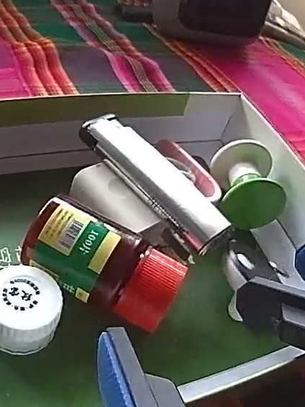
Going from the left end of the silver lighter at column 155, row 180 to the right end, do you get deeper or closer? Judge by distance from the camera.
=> closer
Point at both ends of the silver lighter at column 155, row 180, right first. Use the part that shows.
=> column 219, row 246 and column 89, row 118
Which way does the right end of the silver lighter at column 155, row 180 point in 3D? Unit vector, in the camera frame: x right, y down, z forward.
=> x=0.67, y=0.67, z=-0.32
